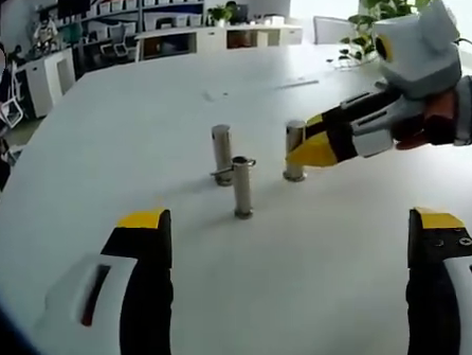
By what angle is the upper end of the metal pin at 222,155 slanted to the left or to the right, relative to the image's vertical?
3 deg left
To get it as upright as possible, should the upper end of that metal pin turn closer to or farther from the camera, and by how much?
turn it 2 deg closer to the camera
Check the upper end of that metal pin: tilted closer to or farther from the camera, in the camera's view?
closer
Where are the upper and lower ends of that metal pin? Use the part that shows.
221,124 and 224,186
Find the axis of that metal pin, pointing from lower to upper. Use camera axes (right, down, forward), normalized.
[-0.02, -0.78, -0.63]
